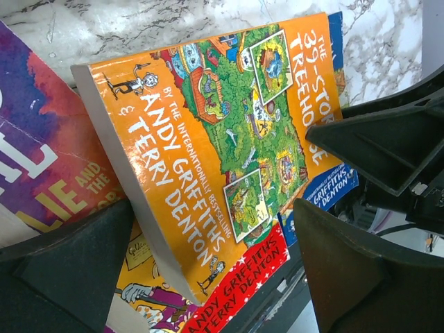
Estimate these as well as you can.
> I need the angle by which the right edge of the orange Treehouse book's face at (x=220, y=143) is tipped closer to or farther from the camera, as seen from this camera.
43° farther from the camera.
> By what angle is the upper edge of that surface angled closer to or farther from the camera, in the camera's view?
3° closer to the camera.
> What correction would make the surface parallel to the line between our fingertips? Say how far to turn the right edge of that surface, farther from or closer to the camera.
Turn it 44° closer to the camera.
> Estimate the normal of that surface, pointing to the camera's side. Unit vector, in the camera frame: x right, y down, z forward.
(0.69, 0.10, -0.72)
